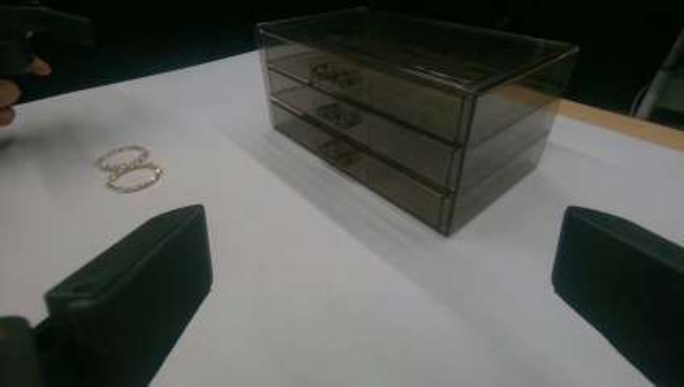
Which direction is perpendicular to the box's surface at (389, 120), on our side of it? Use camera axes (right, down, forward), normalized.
(-0.76, 0.38, -0.52)
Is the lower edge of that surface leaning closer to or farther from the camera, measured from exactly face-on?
Farther
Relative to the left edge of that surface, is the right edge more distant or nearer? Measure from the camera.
Nearer
